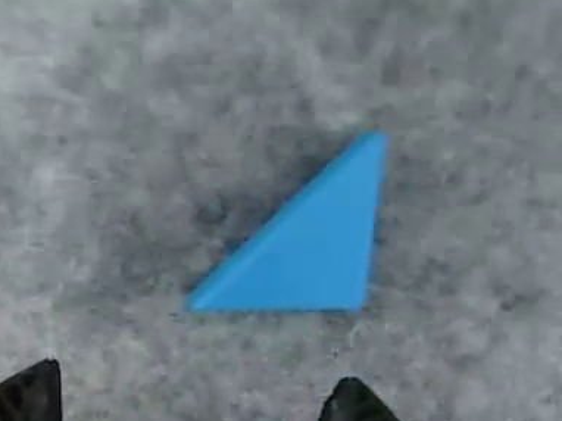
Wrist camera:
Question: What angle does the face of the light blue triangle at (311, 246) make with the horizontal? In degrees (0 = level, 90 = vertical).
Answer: 1 degree

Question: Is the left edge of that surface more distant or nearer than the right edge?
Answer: nearer

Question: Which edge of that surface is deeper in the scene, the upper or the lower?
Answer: the lower edge

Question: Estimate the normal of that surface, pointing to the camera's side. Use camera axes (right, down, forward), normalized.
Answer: (0.29, 0.23, -0.93)

